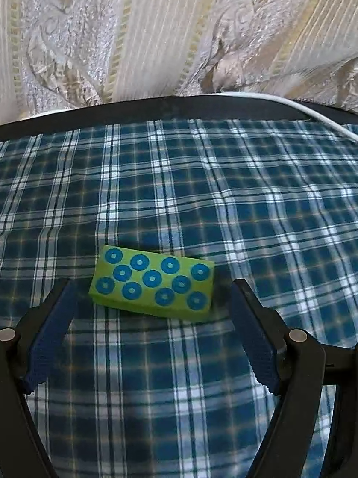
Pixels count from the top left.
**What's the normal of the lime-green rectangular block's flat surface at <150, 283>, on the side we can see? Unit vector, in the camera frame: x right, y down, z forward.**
x=0.03, y=-0.52, z=-0.85

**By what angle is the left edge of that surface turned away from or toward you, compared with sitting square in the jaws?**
Away from me by 4 degrees.

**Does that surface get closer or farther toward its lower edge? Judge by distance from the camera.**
Closer.

